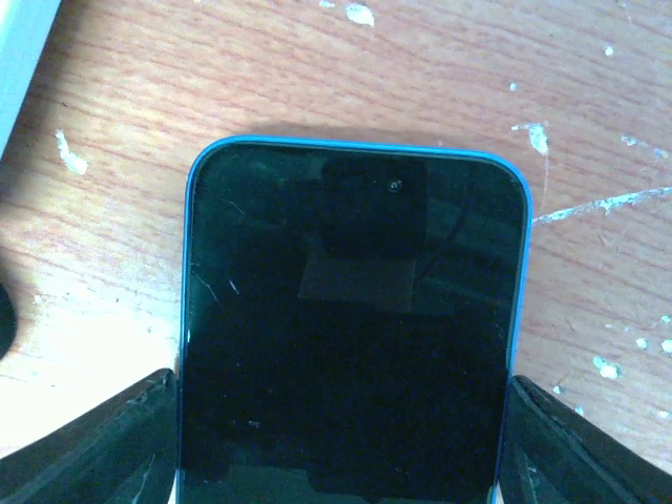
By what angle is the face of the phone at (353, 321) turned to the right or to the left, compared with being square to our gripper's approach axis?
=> 0 degrees
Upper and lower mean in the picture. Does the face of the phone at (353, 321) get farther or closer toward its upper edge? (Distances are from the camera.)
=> Closer
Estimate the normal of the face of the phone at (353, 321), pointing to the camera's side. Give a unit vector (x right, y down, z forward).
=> [-0.02, 0.09, -1.00]
